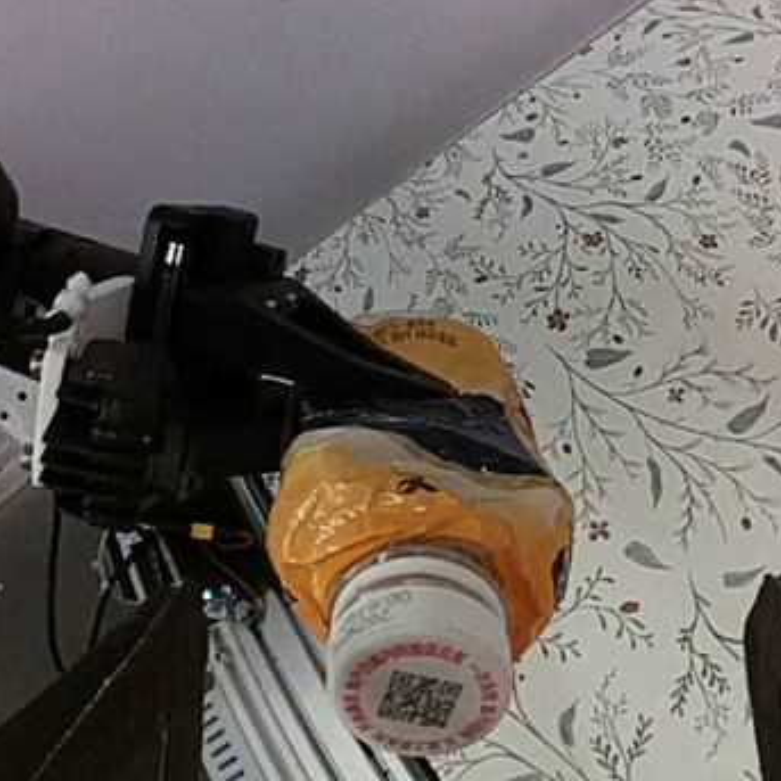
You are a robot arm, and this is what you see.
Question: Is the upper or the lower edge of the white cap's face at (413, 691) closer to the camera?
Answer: Upper

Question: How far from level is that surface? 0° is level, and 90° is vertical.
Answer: 48°

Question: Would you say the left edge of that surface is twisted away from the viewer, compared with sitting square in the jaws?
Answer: No

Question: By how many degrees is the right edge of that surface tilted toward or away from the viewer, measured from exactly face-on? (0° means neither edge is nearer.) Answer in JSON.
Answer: {"direction": "away", "degrees": 6}

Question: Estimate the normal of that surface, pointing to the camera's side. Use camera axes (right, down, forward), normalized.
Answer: x=0.06, y=0.17, z=-0.98

